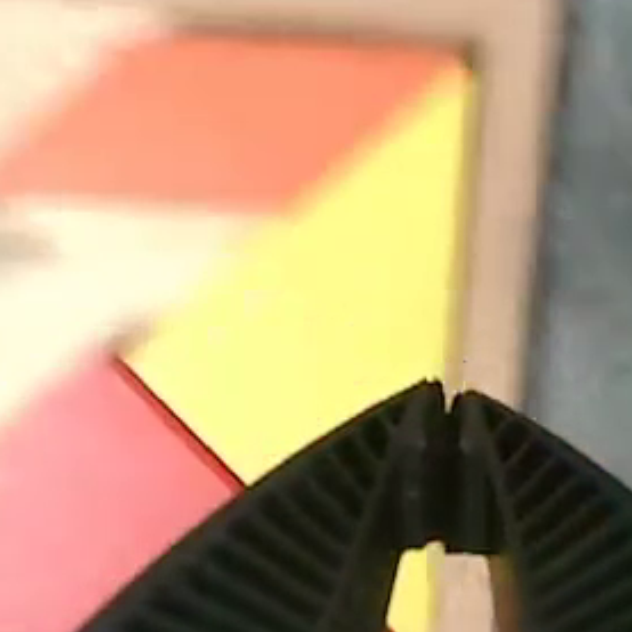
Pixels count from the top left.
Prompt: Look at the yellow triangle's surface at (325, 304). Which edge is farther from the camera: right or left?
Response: The left edge.

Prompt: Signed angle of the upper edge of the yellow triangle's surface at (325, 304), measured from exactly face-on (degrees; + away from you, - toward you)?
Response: -7

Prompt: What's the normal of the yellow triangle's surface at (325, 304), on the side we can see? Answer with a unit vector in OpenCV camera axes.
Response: [-0.22, 0.13, -0.97]

